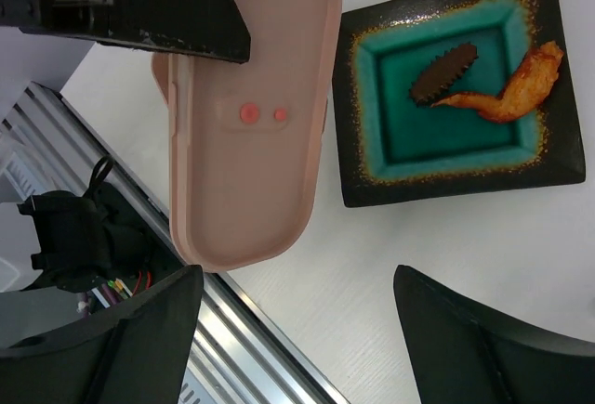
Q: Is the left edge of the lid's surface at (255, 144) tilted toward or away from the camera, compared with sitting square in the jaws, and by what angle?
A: 44° toward the camera
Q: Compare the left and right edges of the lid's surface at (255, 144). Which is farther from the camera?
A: the right edge
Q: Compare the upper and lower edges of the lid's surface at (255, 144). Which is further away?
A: the lower edge
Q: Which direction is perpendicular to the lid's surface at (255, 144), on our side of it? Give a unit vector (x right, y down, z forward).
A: [0.69, 0.30, -0.66]
